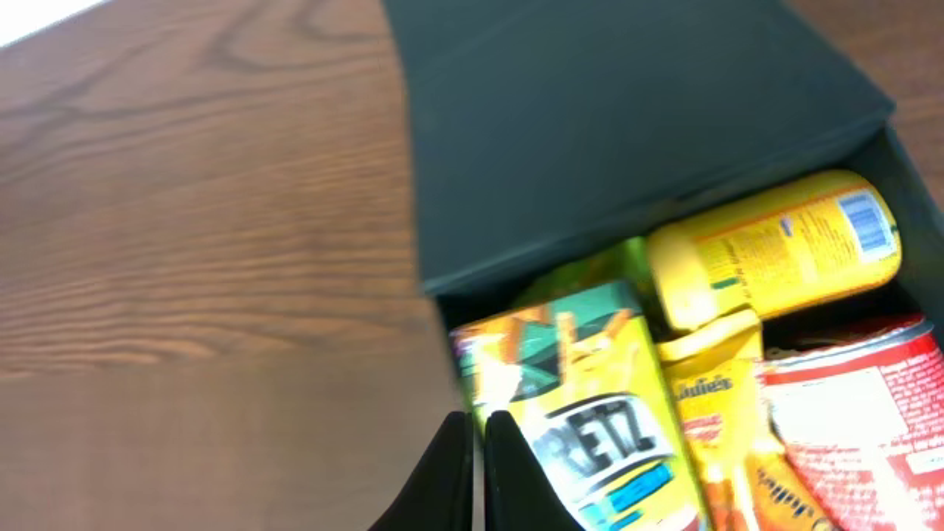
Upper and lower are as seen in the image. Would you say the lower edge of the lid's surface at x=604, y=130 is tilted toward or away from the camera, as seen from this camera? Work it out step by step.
Normal (right, down, forward): (-0.43, -0.49, -0.75)
Result: Toward
